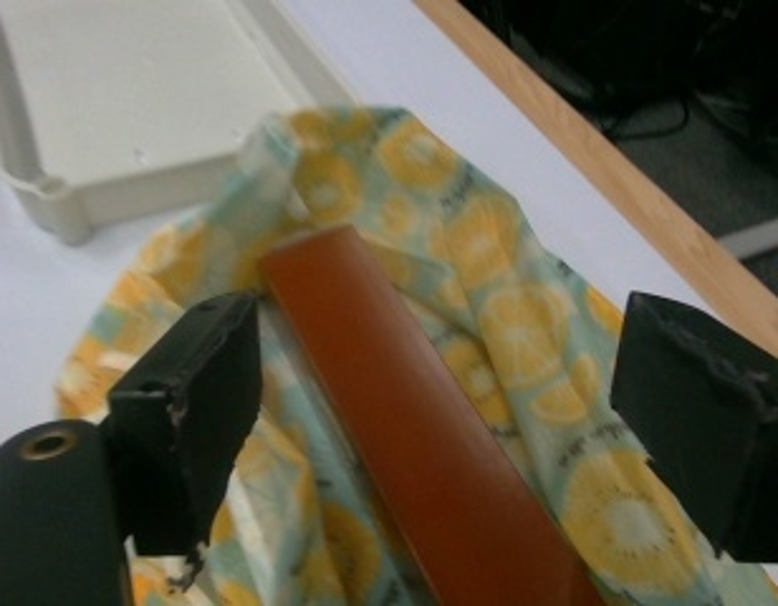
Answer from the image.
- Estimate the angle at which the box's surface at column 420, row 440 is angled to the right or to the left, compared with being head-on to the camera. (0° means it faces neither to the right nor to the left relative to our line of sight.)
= 10° right
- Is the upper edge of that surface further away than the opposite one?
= yes
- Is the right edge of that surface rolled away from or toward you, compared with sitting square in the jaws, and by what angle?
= 6° away
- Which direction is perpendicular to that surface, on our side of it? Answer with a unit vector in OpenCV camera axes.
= x=0.12, y=-0.57, z=-0.82
